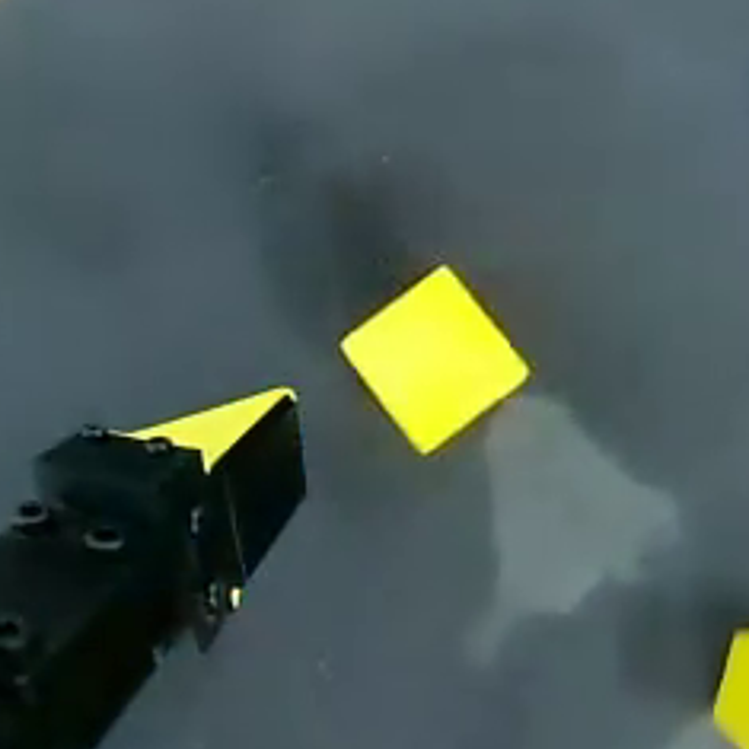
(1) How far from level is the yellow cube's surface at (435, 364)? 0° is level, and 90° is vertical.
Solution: 4°
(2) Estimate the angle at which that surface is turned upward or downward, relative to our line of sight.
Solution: 3° down
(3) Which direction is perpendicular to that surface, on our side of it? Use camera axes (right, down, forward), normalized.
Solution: [-0.09, 0.06, -0.99]
